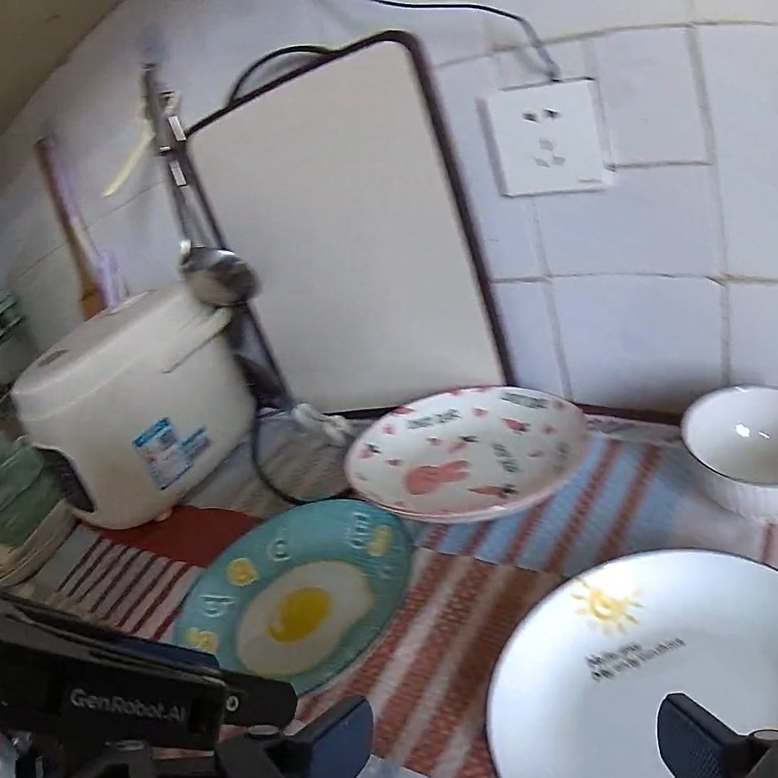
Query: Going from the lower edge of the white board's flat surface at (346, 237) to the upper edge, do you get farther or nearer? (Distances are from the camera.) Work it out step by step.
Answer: Normal (right, down, forward): (-0.46, 0.50, -0.73)
Result: nearer
